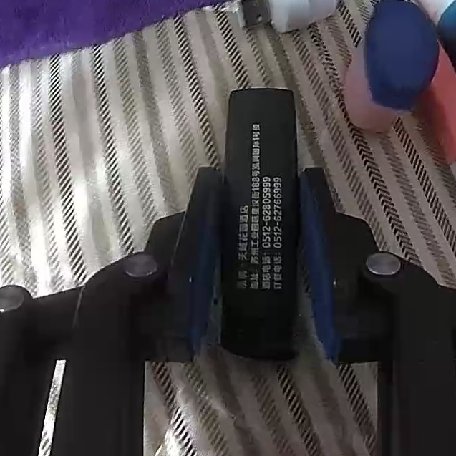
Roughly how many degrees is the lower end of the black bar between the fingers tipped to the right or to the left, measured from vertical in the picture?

3 degrees left

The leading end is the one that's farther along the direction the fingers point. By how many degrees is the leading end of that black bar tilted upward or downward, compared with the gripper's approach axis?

41 degrees up

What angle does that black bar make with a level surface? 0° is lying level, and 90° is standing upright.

1 degree

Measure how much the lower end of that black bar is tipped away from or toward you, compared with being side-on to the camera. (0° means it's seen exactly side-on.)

15 degrees toward

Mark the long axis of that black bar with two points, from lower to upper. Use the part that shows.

(254, 360) and (267, 88)

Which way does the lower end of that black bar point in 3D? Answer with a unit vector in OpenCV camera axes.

x=-0.07, y=0.97, z=-0.22

